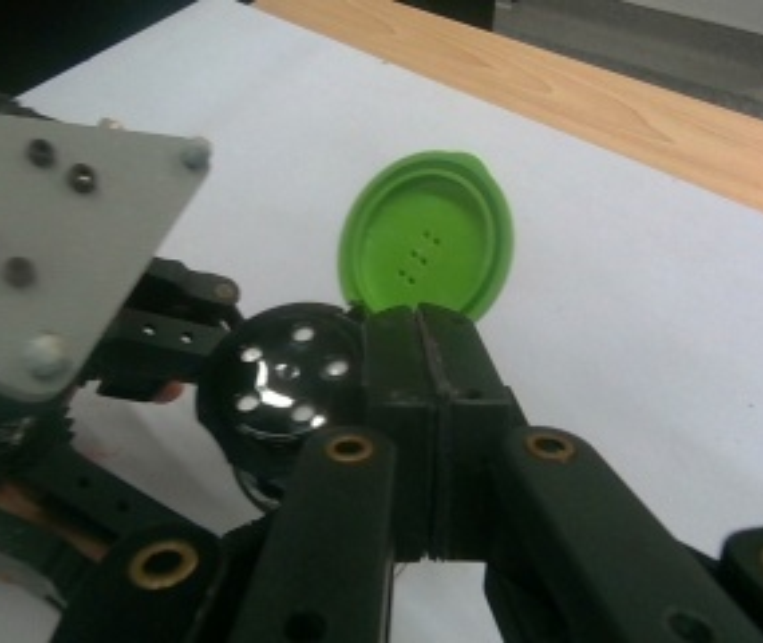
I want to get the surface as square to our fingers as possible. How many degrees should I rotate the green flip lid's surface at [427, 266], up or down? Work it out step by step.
Normal (right, down, forward): (-0.45, 0.13, -0.88)
Fingers: (-0.04, -0.31, 0.95)
Result: turn it 9° down

